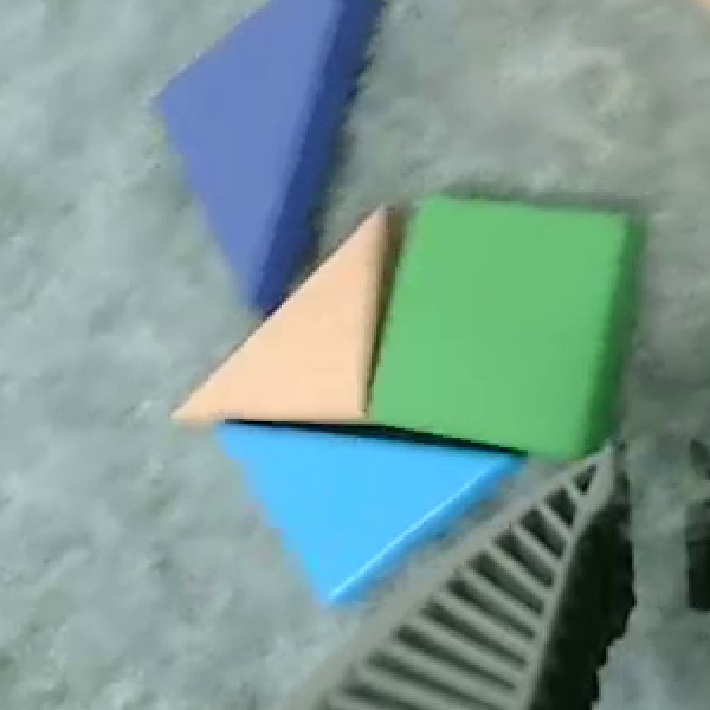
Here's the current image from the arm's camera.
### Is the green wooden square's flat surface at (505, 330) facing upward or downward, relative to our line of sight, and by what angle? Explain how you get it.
Normal (right, down, forward): x=-0.54, y=-0.18, z=-0.82
Result: 13 degrees upward

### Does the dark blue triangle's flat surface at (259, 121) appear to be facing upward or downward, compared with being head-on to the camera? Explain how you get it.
Normal (right, down, forward): x=-0.61, y=-0.07, z=-0.79
Result: upward

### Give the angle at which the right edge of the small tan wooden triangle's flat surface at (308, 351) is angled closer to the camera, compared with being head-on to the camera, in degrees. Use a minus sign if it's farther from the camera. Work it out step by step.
Normal (right, down, forward): x=-0.60, y=-0.24, z=-0.77
Result: 40

